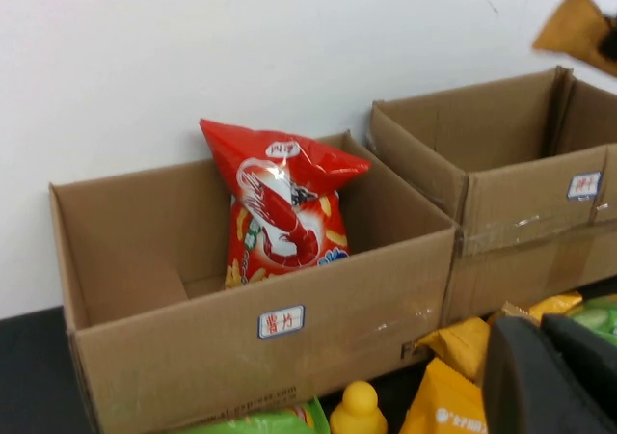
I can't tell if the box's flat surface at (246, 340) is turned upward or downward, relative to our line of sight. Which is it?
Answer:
downward
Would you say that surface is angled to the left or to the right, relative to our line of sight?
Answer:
to the right
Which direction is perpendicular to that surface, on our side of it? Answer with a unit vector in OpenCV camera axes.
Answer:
x=0.51, y=0.44, z=-0.74
